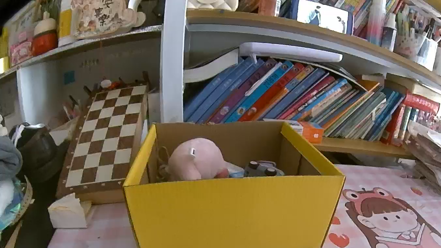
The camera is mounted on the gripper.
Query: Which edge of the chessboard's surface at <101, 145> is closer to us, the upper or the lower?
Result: lower
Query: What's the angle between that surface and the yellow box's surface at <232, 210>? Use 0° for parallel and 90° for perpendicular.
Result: 61°
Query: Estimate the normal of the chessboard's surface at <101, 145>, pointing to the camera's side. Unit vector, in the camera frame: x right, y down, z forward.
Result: [0.07, -0.71, -0.71]
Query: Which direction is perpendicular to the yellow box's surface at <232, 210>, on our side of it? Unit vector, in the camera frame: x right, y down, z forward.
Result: [0.11, 0.28, -0.95]
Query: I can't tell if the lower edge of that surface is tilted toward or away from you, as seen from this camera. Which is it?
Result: away
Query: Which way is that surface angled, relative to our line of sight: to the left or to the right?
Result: right
